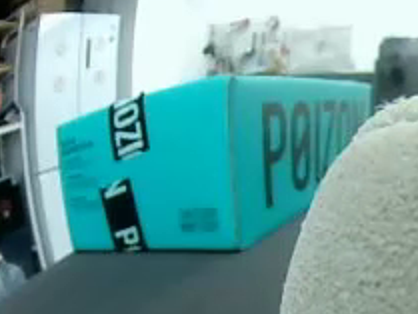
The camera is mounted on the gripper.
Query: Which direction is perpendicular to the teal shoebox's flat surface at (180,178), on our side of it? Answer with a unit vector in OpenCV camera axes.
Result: [-0.58, 0.16, -0.80]
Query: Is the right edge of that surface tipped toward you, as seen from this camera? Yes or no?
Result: yes
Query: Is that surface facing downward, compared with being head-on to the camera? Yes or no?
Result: yes
